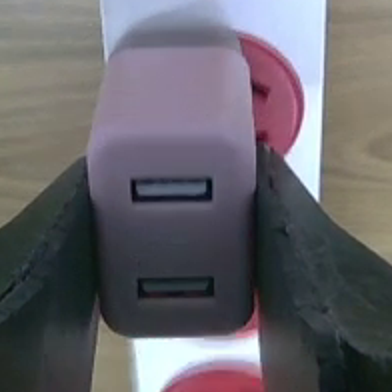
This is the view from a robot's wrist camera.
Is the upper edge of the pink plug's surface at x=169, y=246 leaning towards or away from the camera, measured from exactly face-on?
towards
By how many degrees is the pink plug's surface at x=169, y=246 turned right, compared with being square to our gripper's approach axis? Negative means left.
2
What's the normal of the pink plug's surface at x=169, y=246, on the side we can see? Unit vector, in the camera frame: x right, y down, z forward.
(0.02, 0.49, -0.87)
